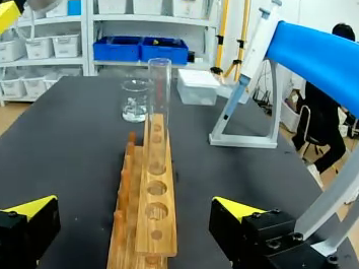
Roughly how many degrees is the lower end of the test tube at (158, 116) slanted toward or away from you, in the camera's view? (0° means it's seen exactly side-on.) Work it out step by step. Ends: lower (156, 174); upper (160, 58)
Axis, upper to lower (right, down, forward): [-0.08, 0.87, 0.49]
Result: 27 degrees away
